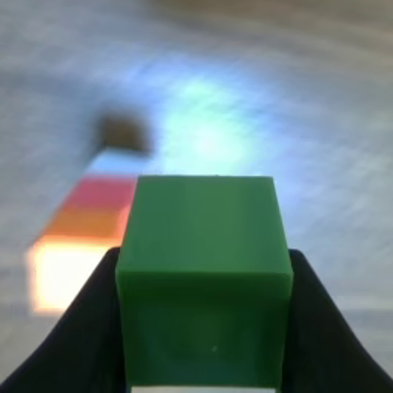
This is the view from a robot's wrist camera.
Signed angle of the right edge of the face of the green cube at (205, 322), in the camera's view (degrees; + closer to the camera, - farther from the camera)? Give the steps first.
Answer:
Normal (right, down, forward): x=-0.02, y=0.40, z=-0.92
Result: 0
